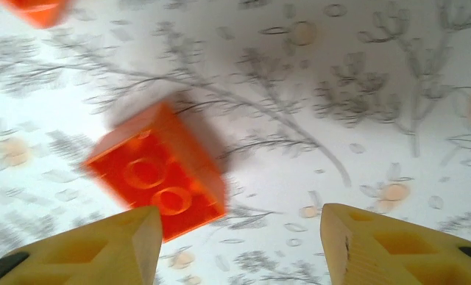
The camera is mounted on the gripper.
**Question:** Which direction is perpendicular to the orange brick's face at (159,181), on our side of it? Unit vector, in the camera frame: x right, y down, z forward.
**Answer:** x=0.05, y=0.50, z=-0.87

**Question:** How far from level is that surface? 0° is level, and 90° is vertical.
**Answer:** 3 deg

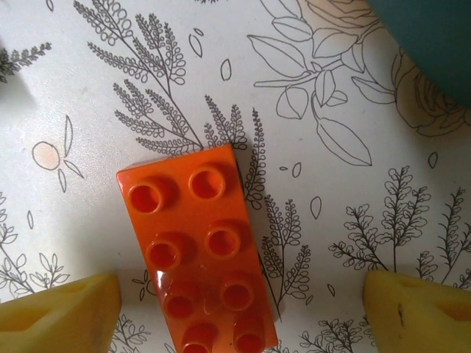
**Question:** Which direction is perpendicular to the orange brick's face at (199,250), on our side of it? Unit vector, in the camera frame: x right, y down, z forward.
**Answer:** x=0.02, y=0.19, z=-0.98

